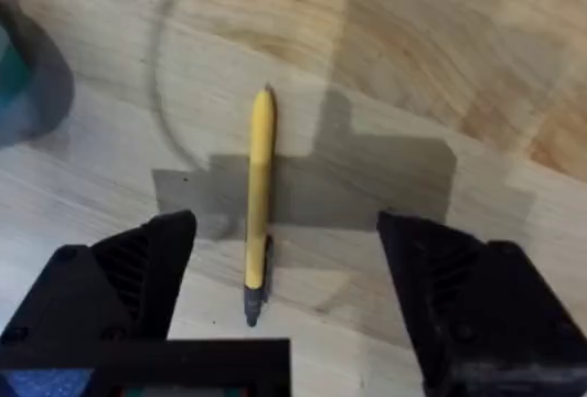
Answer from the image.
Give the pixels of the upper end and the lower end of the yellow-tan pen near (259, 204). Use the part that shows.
(265, 86) and (252, 325)
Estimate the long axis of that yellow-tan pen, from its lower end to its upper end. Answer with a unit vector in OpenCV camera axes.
[0.09, -0.87, -0.49]
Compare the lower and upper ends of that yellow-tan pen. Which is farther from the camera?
lower
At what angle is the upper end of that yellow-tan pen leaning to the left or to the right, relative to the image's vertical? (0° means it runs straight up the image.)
3 deg right
